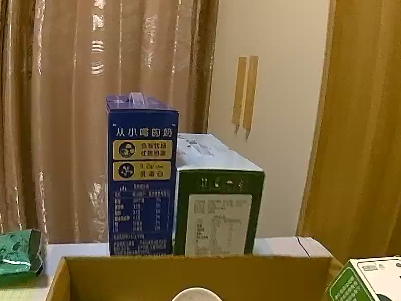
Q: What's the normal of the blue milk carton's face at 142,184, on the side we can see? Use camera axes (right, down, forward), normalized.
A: (0.27, 0.22, -0.94)
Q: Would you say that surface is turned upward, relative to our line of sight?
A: Nope
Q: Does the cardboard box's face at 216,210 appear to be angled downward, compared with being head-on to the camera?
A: Yep
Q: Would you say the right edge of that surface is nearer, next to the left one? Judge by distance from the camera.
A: Nope
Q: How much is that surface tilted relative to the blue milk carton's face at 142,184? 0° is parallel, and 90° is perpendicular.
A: 2°
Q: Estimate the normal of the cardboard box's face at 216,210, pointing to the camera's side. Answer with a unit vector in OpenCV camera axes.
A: (0.23, 0.22, -0.95)
